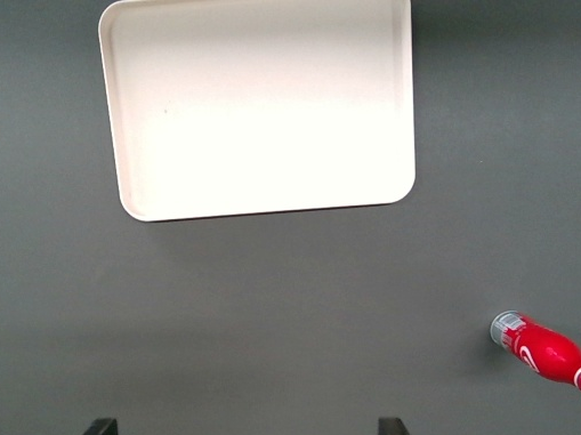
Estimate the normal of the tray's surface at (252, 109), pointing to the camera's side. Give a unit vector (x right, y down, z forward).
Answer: [0.02, 0.05, -1.00]
